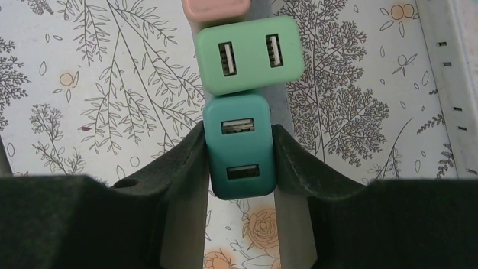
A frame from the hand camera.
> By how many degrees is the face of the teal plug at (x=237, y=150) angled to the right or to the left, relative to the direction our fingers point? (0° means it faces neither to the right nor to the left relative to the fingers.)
5° to the right
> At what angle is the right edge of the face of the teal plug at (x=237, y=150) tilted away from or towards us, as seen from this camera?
2° away from us
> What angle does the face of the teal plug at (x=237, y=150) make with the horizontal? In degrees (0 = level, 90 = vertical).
4°
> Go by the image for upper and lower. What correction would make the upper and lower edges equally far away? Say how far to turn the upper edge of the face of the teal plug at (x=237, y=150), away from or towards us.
turn it 17° away from us
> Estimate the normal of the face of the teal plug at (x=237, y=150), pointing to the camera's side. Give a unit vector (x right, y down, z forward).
x=0.03, y=0.25, z=-0.97
